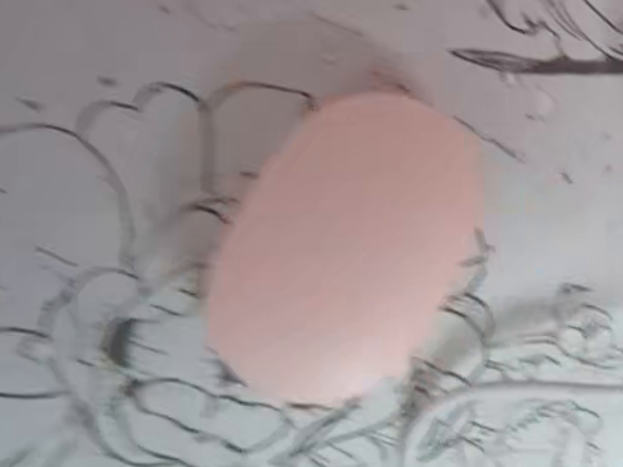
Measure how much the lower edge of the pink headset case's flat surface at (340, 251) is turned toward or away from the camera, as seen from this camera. 1 degree away from the camera
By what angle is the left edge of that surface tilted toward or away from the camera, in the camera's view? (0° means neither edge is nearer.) 4 degrees toward the camera
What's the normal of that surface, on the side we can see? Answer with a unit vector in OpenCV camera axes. (0.04, 0.00, -1.00)
